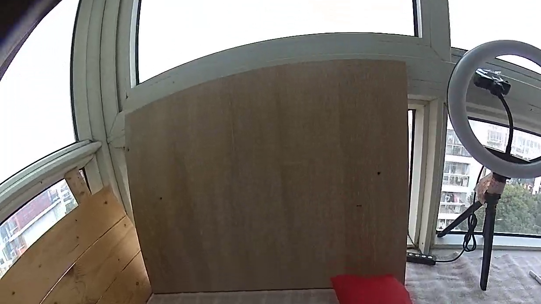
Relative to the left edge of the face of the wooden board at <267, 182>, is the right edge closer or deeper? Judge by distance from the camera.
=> closer
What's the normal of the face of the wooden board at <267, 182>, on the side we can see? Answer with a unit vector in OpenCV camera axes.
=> x=-0.26, y=-0.03, z=-0.97
